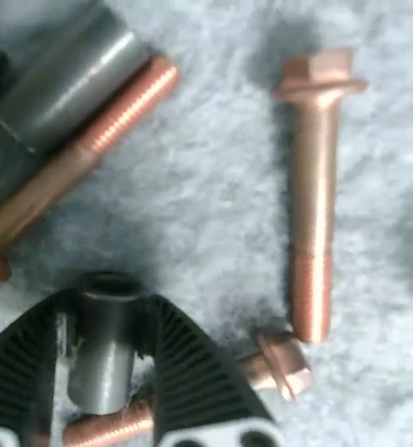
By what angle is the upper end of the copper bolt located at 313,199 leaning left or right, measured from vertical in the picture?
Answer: right by 1 deg
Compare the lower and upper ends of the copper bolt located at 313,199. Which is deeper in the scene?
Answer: the lower end
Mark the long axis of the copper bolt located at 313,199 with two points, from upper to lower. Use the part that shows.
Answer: 316,51 and 310,342
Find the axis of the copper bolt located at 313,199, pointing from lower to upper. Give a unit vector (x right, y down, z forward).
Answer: x=-0.06, y=-0.94, z=-0.34
